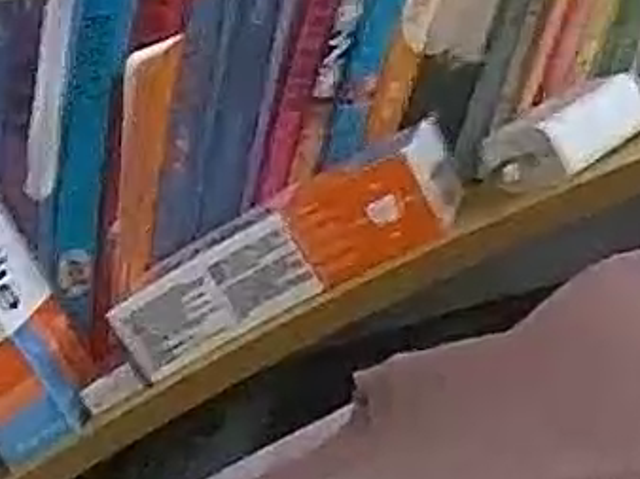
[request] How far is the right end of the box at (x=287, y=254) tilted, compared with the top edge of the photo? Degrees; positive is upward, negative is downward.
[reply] 28
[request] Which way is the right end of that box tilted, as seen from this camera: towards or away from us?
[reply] Towards.
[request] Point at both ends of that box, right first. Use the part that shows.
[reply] (x=457, y=169) and (x=123, y=348)
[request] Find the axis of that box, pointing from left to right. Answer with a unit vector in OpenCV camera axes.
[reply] [0.84, -0.43, -0.34]
